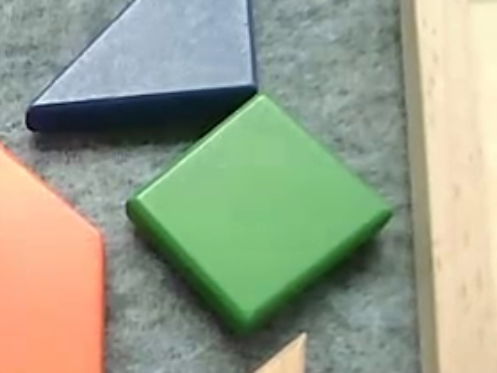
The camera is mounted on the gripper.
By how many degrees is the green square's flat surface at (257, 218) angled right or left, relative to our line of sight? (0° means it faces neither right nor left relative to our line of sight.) 8 degrees right
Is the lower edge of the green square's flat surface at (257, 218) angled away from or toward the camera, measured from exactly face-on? toward
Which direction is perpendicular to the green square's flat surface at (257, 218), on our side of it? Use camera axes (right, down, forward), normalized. [0.11, -0.45, -0.89]
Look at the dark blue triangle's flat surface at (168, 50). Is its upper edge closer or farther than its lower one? farther
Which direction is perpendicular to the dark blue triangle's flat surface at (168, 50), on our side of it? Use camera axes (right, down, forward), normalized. [0.11, -0.45, -0.89]
